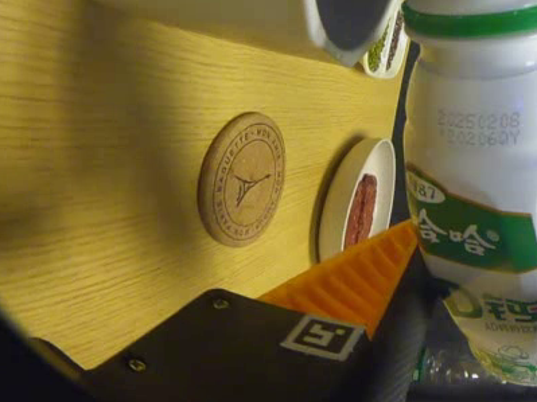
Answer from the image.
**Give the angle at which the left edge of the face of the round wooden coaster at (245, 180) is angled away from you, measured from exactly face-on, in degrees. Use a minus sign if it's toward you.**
-59

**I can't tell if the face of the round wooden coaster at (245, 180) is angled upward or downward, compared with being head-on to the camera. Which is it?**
down

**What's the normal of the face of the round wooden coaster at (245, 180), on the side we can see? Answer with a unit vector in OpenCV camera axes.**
[0.87, 0.19, -0.46]

